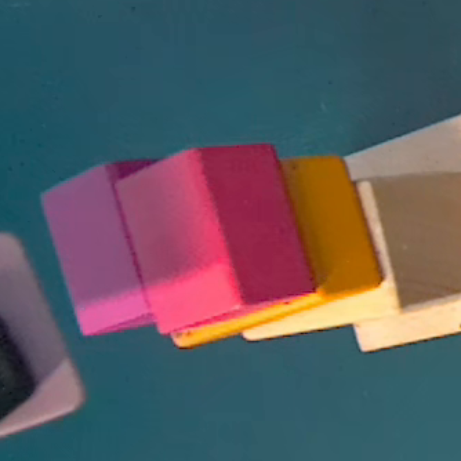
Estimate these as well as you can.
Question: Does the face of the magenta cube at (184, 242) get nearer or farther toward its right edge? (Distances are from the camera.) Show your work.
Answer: Normal (right, down, forward): [-0.88, 0.13, -0.46]
Result: Nearer.

